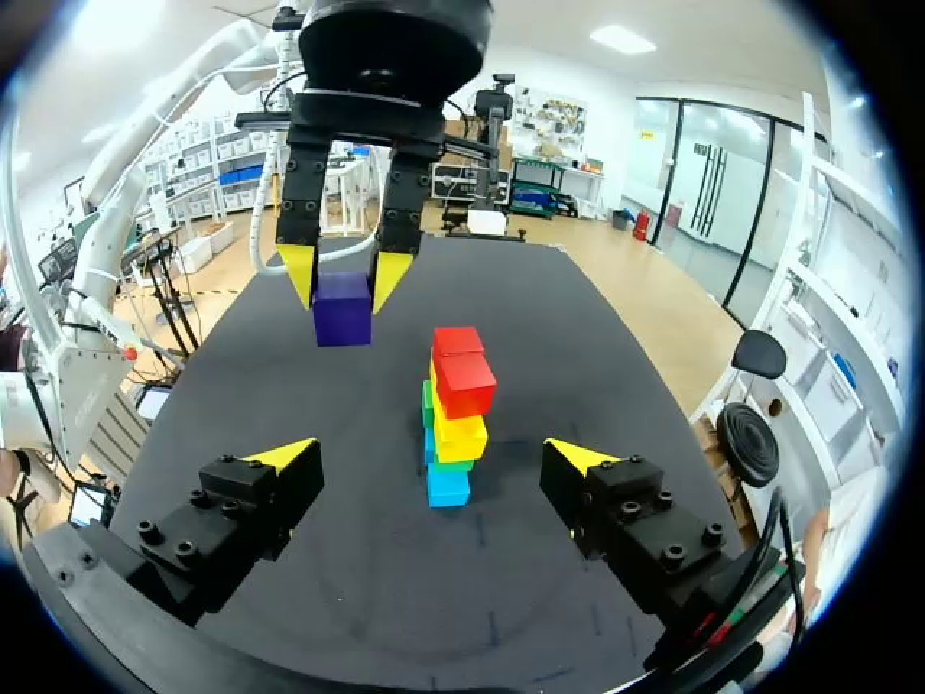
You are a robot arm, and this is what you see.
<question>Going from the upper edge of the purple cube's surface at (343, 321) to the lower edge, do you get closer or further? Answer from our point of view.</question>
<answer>further</answer>
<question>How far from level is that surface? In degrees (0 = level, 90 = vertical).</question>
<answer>83°</answer>
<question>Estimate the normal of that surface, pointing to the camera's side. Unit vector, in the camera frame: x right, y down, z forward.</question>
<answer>x=0.34, y=0.54, z=-0.77</answer>
